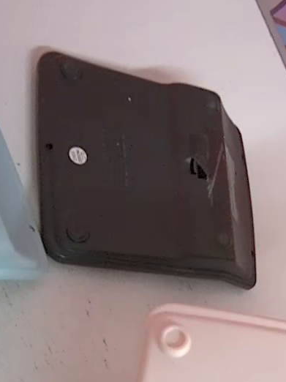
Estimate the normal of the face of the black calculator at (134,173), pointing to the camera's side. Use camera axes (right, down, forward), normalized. [0.22, -0.46, -0.86]
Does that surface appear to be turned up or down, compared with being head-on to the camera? up
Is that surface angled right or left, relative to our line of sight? right
